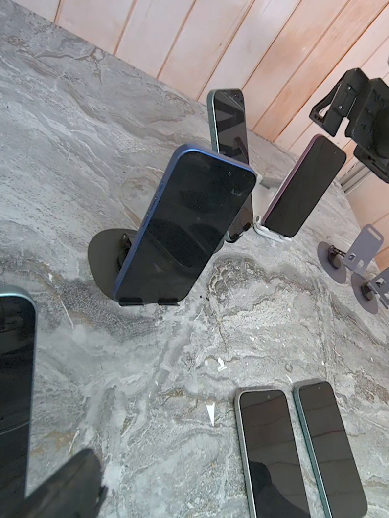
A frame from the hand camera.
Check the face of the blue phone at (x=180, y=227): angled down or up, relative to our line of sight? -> Down
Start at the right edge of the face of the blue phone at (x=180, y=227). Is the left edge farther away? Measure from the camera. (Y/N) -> N
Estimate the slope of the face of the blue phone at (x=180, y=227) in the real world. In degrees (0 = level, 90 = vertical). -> 76°
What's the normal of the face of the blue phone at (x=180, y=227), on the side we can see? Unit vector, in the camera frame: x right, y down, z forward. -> (0.34, 0.71, -0.62)
